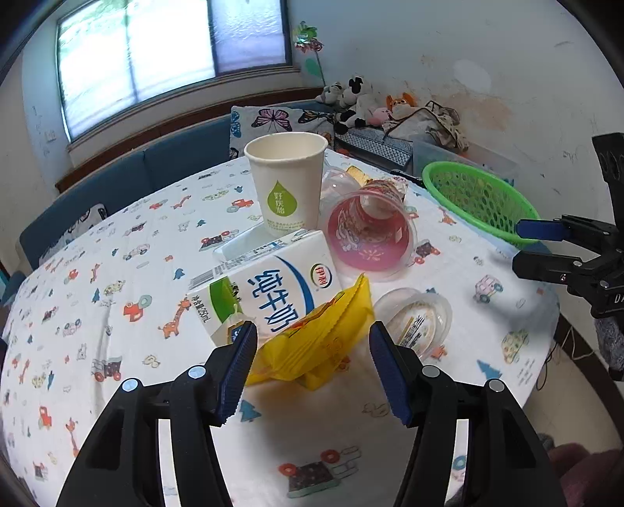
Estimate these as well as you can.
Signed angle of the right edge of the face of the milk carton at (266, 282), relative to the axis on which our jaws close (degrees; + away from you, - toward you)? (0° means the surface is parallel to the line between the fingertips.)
25
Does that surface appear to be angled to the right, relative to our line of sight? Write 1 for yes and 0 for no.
1
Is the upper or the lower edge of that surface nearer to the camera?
The upper edge.
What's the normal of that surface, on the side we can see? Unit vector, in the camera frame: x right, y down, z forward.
(0.44, 0.15, -0.89)
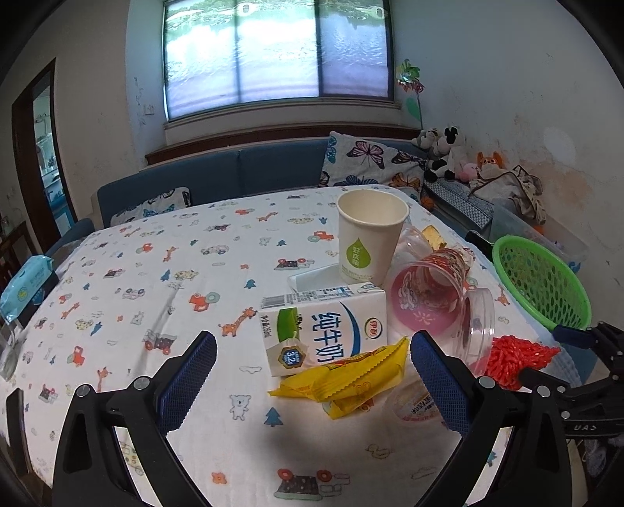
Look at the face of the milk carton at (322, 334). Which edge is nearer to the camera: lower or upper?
The upper edge.
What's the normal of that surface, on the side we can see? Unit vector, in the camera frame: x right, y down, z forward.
(0.13, 0.10, -0.99)
